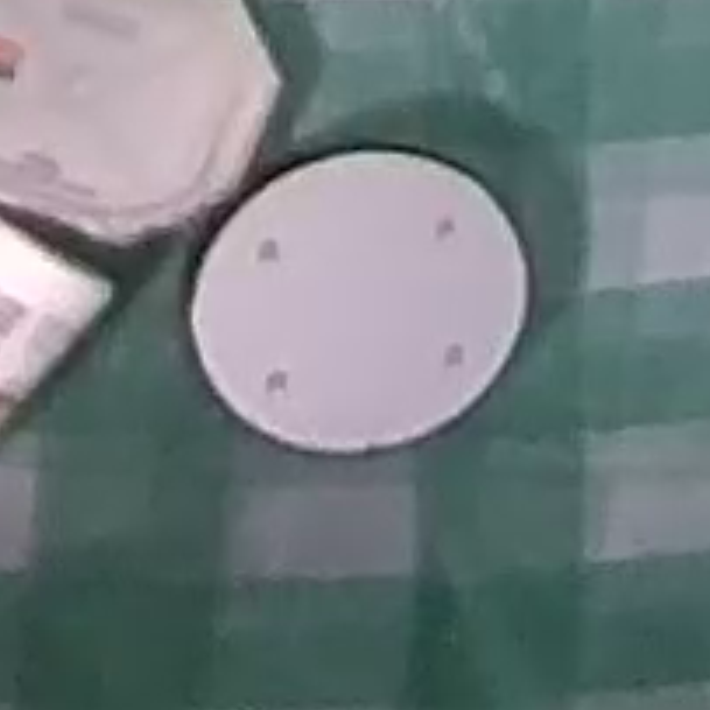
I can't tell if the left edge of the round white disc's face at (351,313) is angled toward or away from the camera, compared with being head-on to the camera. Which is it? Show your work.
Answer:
Normal (right, down, forward): (0.19, 0.18, -0.96)
Result: toward
